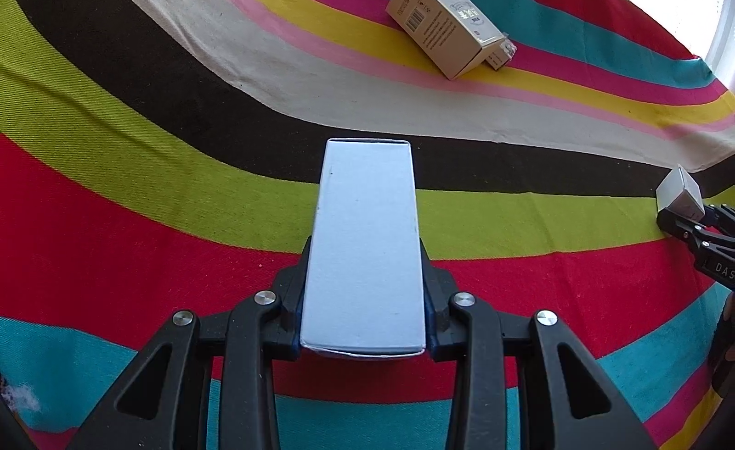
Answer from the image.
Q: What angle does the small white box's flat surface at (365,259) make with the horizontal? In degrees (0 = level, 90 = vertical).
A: 2°
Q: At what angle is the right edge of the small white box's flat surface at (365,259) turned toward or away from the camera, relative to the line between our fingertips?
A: 1° toward the camera
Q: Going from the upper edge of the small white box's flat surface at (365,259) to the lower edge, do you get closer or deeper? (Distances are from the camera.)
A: closer
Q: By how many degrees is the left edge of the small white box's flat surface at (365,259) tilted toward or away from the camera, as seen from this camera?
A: 1° toward the camera
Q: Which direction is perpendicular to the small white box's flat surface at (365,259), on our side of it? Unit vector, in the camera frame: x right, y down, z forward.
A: (0.01, -0.50, -0.86)
